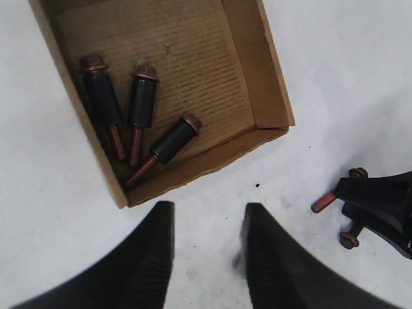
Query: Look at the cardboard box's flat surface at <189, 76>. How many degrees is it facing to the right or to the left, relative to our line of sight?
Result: 24° right
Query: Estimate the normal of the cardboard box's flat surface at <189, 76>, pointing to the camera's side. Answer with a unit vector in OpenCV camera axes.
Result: (0.45, 0.04, -0.89)
